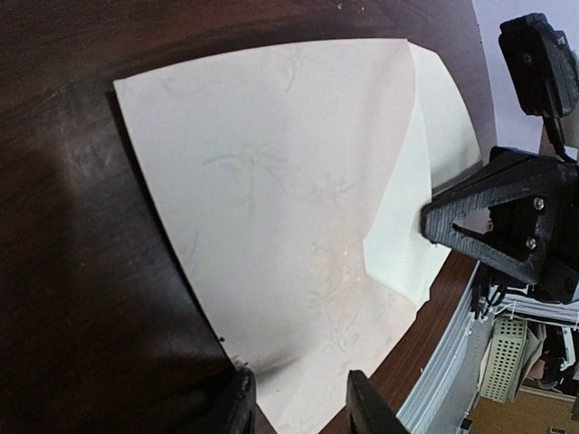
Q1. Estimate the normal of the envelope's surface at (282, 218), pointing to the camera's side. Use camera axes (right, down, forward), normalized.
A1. x=0.66, y=0.09, z=-0.75

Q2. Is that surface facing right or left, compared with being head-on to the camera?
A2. right

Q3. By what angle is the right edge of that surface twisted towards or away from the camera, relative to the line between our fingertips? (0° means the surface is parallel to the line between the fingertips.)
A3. away from the camera by 43 deg

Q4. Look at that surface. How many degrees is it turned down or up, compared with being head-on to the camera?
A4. down by 7 deg

